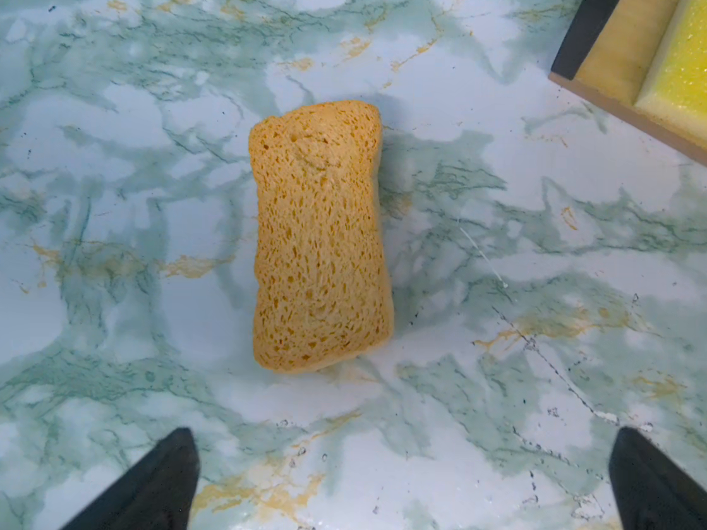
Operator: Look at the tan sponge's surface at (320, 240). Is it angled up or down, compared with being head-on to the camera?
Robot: up
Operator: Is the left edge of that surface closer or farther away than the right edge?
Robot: farther away
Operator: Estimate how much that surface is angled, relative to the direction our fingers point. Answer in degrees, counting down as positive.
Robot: -43
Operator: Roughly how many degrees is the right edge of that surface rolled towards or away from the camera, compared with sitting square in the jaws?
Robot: towards by 2°
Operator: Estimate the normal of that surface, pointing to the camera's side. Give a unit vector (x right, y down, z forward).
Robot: x=-0.13, y=-0.16, z=-0.98
